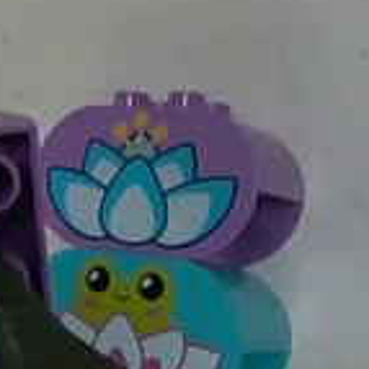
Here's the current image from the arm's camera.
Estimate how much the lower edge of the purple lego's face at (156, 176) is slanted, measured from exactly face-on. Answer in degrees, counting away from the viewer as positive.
-8

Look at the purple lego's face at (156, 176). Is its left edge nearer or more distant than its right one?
More distant.

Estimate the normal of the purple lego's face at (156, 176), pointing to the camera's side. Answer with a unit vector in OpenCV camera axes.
x=-0.43, y=-0.12, z=-0.90

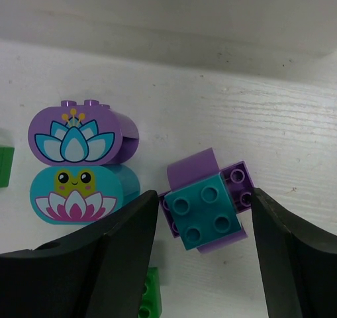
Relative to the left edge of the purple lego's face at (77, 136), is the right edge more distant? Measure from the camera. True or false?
False.

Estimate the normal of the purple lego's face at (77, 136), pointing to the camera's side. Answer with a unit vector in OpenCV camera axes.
x=-0.22, y=0.02, z=-0.97

